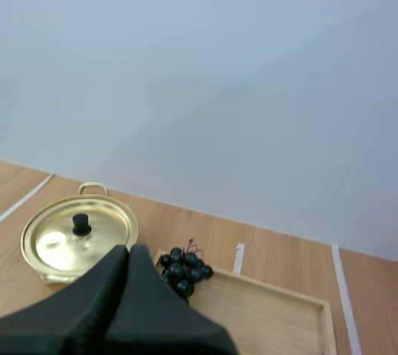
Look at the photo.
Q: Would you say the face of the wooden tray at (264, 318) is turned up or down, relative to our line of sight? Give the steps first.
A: Normal (right, down, forward): [0.09, -0.87, -0.49]
Result: Up.
